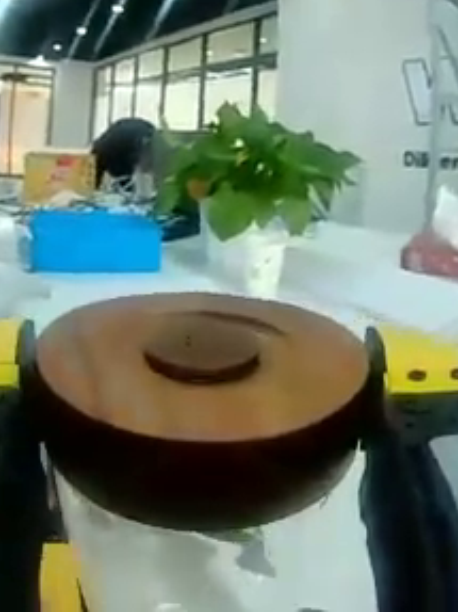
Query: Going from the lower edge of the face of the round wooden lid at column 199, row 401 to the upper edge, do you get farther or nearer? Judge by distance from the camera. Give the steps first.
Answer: Normal (right, down, forward): x=0.05, y=-0.88, z=-0.47
Result: farther
